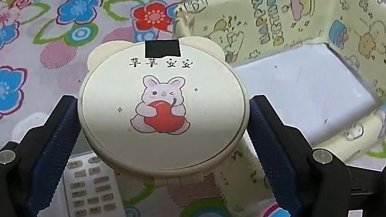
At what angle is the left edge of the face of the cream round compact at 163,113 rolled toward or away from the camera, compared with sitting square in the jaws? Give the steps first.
Normal (right, down, forward): x=0.10, y=-0.58, z=-0.81
Line between the fingertips: x=0.99, y=-0.01, z=0.11
Result: Toward by 1 degree
